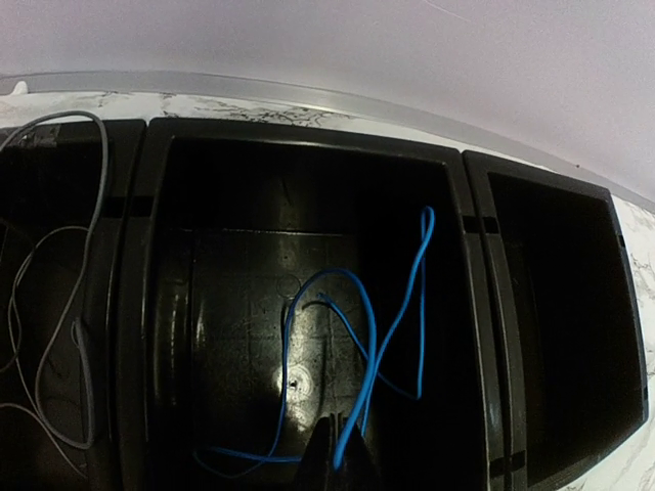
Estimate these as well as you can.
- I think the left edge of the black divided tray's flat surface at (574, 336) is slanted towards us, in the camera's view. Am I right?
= no
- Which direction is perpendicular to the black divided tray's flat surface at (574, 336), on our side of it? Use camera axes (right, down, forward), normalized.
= [-0.95, -0.03, -0.31]
